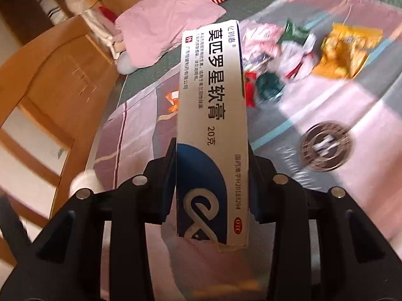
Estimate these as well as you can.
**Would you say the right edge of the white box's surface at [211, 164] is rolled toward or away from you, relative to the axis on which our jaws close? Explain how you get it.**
Normal (right, down, forward): [-0.34, -0.03, -0.94]
Line between the fingertips: [1.00, 0.01, -0.05]
Result: Toward.

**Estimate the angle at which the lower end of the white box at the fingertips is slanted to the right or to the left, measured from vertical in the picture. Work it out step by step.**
Ends: lower [212, 248]; upper [209, 20]
Result: Right by 1 degree.

